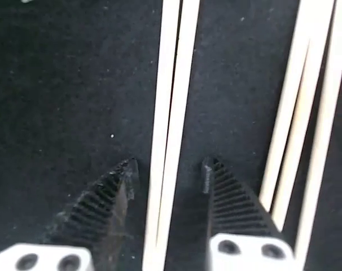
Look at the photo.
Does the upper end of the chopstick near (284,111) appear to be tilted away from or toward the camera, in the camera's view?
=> Toward
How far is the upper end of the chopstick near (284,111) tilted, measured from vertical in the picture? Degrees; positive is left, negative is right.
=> -12
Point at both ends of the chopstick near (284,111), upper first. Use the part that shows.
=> (307,0) and (263,210)
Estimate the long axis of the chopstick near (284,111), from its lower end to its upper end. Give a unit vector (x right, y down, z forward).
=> [0.05, -0.93, -0.36]
